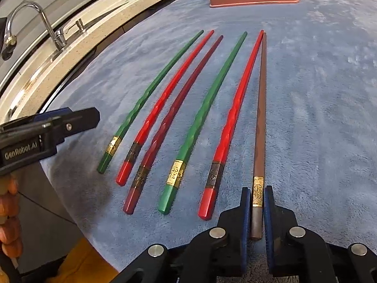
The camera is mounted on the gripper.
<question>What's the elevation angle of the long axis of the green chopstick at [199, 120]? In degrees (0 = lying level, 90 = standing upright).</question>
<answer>1 deg</answer>
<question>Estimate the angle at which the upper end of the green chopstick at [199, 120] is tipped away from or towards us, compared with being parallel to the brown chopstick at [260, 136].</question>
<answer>towards by 4 deg</answer>
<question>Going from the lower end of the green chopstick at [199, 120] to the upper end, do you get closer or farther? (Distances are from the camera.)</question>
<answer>farther</answer>
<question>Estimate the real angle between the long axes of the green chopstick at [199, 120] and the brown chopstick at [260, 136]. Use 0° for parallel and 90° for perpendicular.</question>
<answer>9 deg</answer>
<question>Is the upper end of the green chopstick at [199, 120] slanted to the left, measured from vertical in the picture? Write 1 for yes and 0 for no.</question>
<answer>0</answer>
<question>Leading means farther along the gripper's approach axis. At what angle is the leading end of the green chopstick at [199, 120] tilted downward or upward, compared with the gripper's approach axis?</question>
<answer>up by 42 deg</answer>
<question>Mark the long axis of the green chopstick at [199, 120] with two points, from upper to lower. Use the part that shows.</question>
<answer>[246, 32] and [161, 213]</answer>
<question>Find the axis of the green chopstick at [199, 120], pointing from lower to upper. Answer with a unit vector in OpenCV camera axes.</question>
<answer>x=0.37, y=-0.82, z=0.45</answer>
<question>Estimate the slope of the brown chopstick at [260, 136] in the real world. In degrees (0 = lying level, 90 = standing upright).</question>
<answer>0 deg</answer>
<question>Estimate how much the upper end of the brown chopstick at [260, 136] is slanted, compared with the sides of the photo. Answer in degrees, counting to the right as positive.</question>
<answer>3</answer>
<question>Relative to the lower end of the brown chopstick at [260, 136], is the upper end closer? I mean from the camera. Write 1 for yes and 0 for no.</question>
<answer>0</answer>
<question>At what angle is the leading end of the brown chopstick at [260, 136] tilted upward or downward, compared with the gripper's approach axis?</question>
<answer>up by 42 deg</answer>
